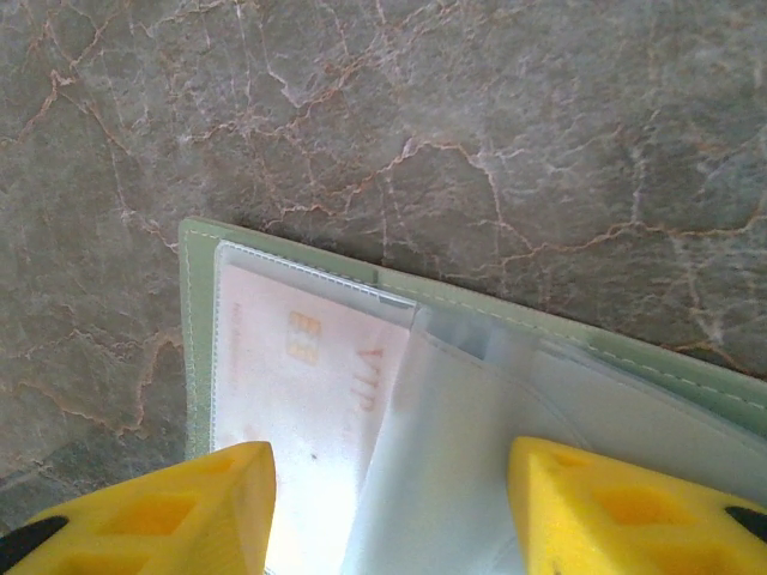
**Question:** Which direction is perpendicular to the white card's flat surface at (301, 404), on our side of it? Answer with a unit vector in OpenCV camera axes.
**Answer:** [-0.50, 0.22, -0.84]

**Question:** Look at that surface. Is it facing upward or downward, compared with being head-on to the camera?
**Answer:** Downward

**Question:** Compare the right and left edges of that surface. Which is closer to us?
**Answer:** The right edge

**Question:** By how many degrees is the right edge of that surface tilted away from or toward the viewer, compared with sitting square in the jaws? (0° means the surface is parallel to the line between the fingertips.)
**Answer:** Toward the viewer by 29 degrees

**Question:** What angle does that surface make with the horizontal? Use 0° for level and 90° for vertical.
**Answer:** 1 degree

